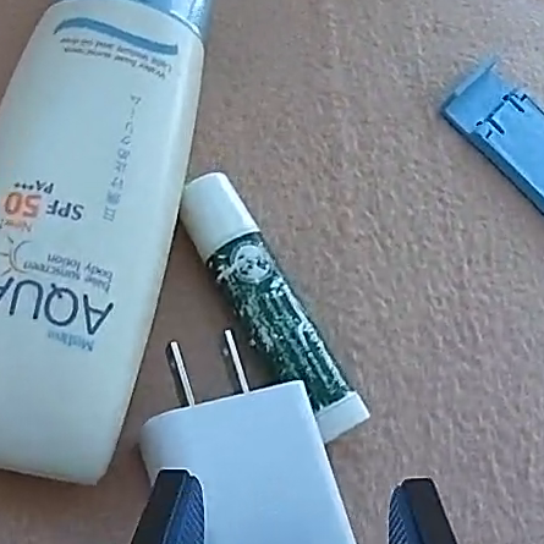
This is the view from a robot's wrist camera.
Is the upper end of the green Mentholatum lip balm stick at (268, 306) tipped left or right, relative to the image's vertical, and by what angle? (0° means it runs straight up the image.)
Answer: 33° left
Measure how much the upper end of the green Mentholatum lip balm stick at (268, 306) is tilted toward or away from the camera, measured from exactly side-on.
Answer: 10° away
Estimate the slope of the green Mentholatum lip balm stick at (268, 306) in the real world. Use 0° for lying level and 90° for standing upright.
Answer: 0°
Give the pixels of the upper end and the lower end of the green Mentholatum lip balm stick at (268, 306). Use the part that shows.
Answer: (188, 181) and (349, 430)
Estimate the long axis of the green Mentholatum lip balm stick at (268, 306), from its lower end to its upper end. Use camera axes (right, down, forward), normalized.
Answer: (-0.53, -0.82, 0.21)
